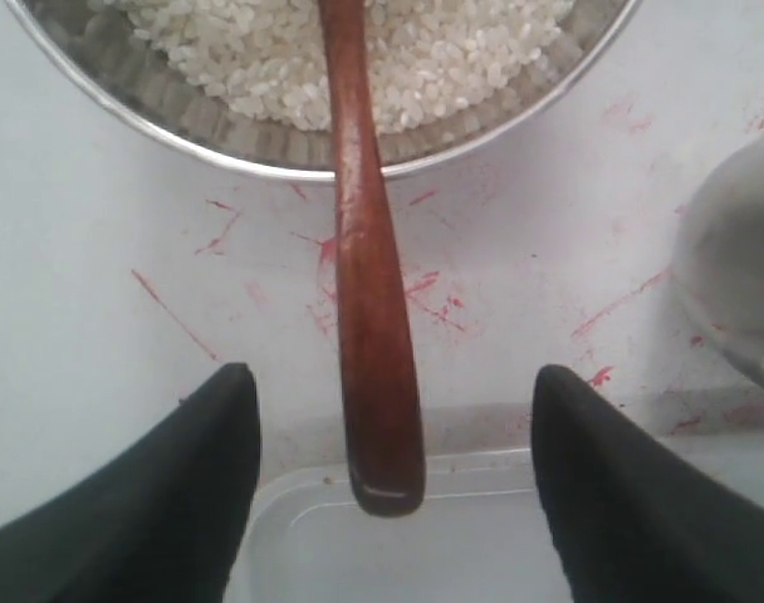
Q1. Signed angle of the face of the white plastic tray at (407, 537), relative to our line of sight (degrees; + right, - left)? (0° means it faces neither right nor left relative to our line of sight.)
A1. 4

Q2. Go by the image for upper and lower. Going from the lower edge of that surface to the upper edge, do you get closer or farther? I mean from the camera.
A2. closer

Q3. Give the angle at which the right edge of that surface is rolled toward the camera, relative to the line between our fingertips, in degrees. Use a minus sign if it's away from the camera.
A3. -1

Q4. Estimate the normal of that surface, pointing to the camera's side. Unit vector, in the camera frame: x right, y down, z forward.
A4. (0.02, 0.18, -0.98)

